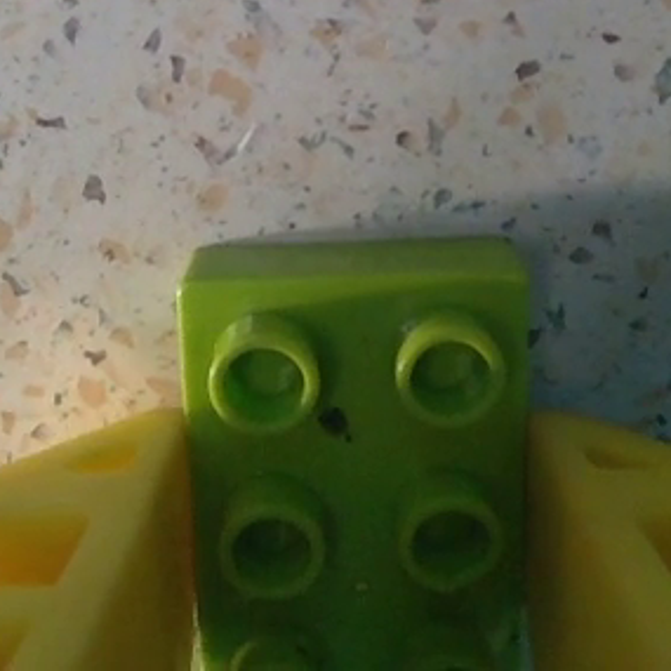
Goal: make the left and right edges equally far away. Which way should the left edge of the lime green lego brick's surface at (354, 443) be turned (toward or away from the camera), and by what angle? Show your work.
Normal (right, down, forward): x=0.00, y=0.35, z=-0.94
Result: turn it 1° away from the camera
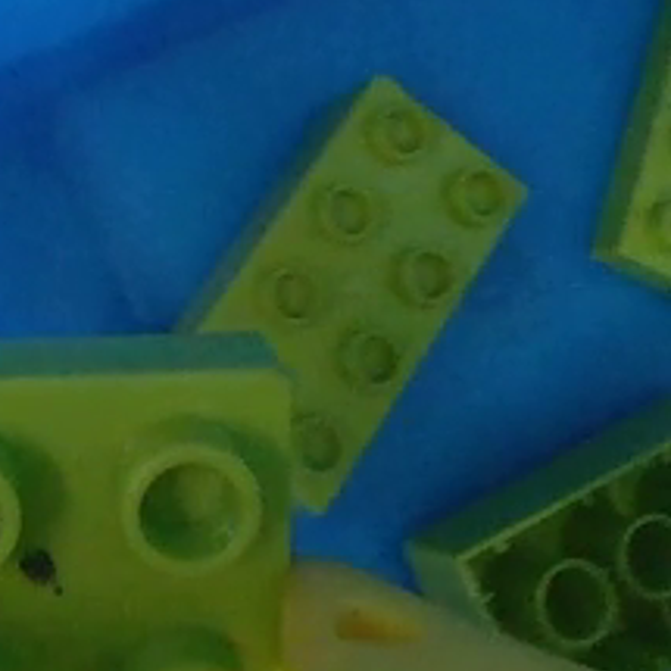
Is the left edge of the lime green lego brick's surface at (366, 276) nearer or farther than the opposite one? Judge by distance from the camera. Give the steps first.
Normal (right, down, forward): x=0.40, y=-0.05, z=-0.92
Result: nearer
